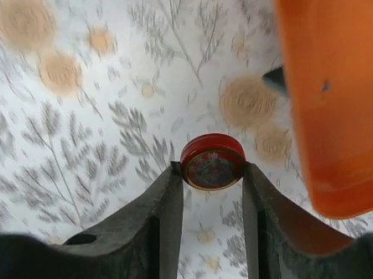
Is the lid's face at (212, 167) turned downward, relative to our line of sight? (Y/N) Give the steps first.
Normal (right, down, forward): (-0.03, 0.50, -0.86)
Result: Y
